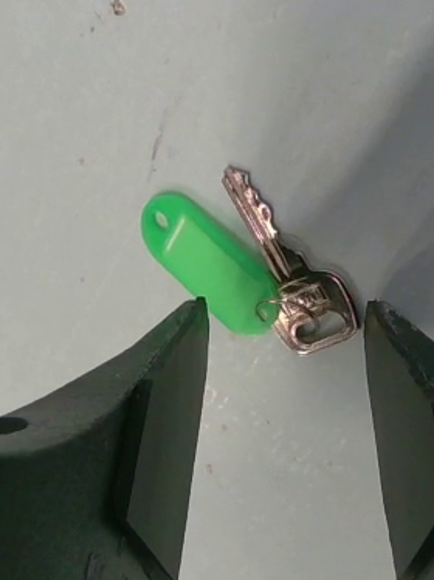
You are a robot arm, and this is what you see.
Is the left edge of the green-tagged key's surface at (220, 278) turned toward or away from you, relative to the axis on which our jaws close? away from me
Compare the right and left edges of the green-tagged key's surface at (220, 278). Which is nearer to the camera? the right edge
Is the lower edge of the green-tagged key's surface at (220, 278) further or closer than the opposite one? further
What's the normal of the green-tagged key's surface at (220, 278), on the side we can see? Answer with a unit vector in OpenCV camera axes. [-0.53, 0.41, -0.74]
